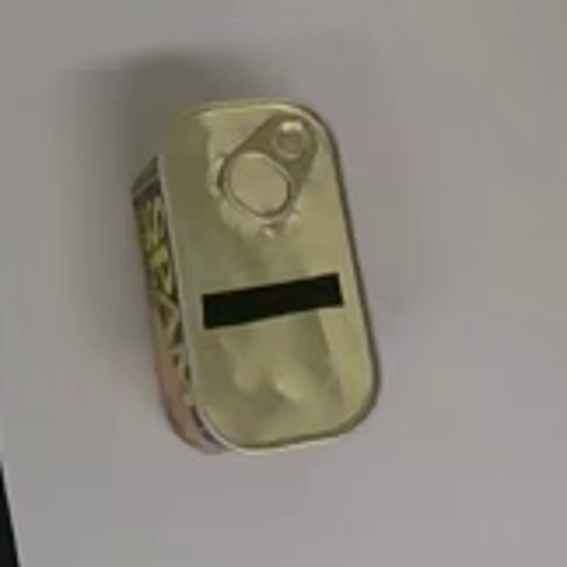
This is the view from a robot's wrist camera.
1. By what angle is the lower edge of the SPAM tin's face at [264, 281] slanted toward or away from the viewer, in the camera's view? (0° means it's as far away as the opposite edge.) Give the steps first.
Normal (right, down, forward): x=0.28, y=-0.14, z=-0.95
Result: 8° toward the viewer
